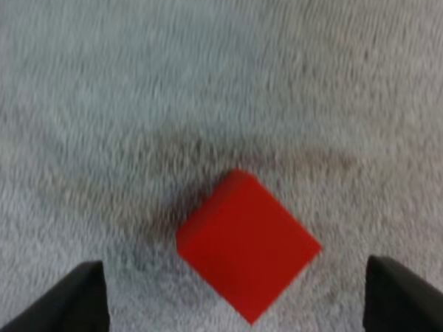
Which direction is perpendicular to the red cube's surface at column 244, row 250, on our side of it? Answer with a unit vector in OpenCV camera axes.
x=0.13, y=0.08, z=-0.99
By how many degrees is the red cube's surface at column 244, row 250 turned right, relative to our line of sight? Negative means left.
11
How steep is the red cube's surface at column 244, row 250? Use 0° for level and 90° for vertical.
2°
